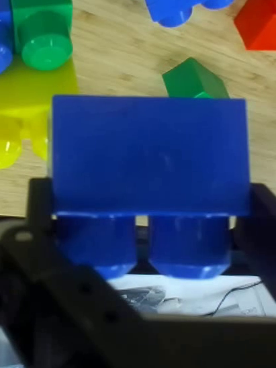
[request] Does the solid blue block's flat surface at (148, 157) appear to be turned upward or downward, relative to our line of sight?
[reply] Upward
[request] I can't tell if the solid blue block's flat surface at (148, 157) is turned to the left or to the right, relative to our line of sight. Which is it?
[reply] To the right
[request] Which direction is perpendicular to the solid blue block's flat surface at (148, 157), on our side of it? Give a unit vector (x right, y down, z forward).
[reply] [0.22, -0.17, -0.96]
